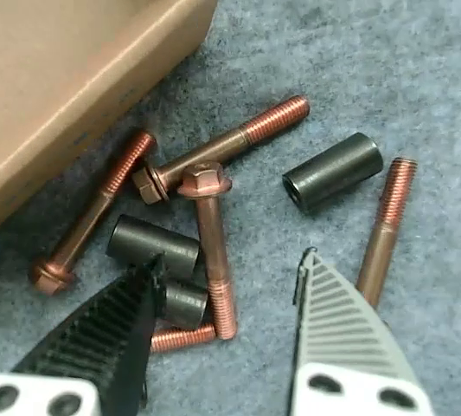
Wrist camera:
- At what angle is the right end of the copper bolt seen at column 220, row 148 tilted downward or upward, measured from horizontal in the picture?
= 26 degrees up.
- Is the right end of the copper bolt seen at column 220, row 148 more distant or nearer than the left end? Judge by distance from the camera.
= More distant.
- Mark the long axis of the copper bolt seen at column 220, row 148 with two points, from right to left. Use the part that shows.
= column 309, row 104 and column 137, row 189
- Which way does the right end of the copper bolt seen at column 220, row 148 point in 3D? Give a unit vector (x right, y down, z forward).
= x=0.88, y=-0.44, z=0.16
